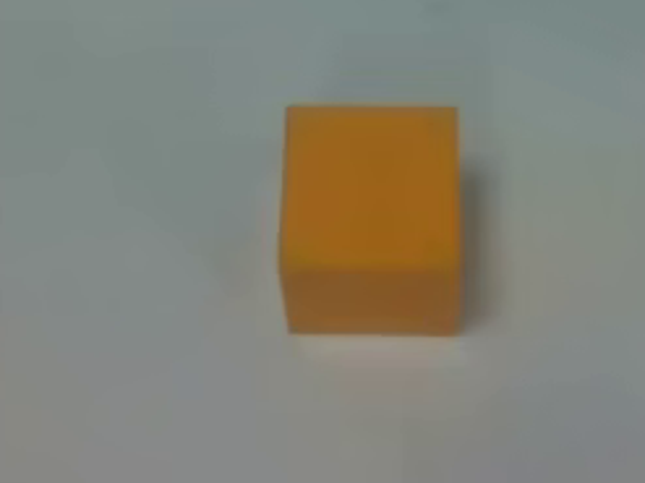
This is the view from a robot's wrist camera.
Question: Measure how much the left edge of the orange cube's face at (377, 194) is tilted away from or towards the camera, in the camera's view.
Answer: 0 degrees

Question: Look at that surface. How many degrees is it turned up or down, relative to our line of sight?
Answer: 24 degrees up

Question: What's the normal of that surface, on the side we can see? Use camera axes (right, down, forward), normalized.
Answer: x=-0.03, y=-0.39, z=-0.92

